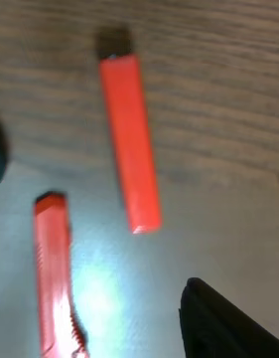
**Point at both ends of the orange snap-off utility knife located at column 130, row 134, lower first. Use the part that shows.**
column 146, row 232 and column 113, row 29

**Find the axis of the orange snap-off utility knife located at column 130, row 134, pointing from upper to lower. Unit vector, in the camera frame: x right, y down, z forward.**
[0.15, 0.98, 0.16]

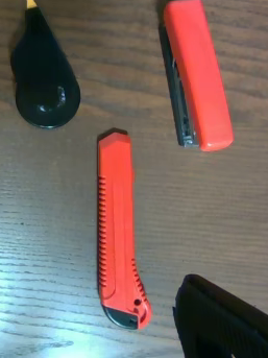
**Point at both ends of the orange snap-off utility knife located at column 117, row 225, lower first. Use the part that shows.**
column 120, row 327 and column 113, row 132

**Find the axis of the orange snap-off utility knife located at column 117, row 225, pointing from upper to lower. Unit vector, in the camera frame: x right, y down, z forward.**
[0.03, 1.00, 0.04]

